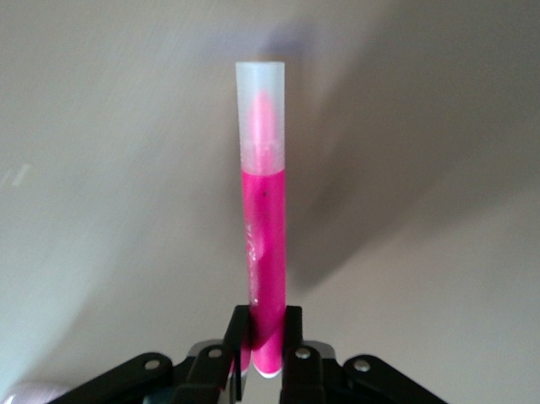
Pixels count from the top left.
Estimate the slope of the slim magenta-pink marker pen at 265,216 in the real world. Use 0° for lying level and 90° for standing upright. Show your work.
Ends: upper 260,62; lower 269,377
Axis, lower to upper (right, down, forward): [-0.02, -0.94, -0.34]
Up: [-0.09, 0.52, -0.85]
Result: 12°

